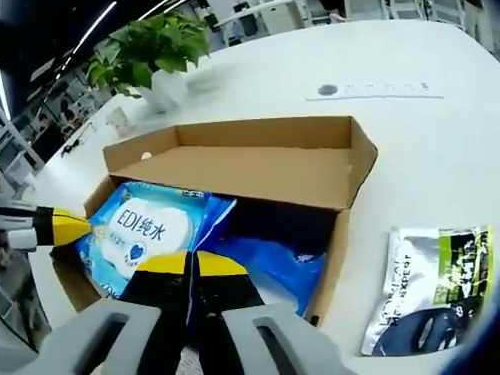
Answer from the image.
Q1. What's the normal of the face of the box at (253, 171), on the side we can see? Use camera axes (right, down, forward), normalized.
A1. x=-0.08, y=-0.92, z=-0.39

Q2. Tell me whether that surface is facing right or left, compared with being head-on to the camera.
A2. left

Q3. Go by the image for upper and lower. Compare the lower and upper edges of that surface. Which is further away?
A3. upper

